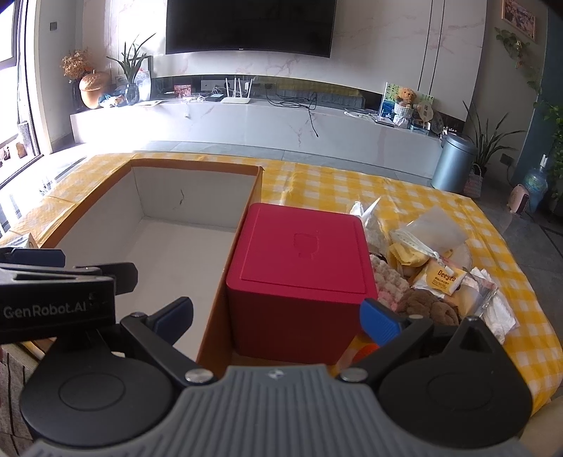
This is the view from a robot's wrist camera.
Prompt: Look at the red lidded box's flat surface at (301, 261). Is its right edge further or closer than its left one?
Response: Further.

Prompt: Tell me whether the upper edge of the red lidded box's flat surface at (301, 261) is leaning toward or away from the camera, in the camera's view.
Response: Away.

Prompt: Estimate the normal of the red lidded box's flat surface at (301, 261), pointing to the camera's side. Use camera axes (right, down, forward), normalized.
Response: (0.09, -0.78, -0.62)

